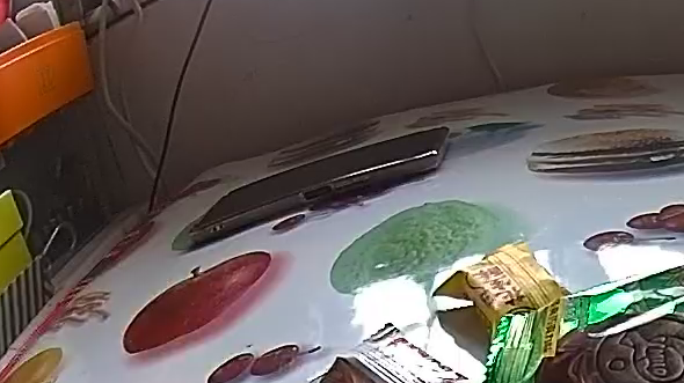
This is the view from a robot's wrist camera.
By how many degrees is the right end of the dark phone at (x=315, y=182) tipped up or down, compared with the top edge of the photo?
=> Up by 18°
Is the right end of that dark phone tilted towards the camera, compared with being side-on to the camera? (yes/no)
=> Yes
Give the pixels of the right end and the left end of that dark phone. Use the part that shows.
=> (x=451, y=145) and (x=183, y=232)
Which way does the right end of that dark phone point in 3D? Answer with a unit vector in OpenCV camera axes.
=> [0.93, -0.23, -0.27]
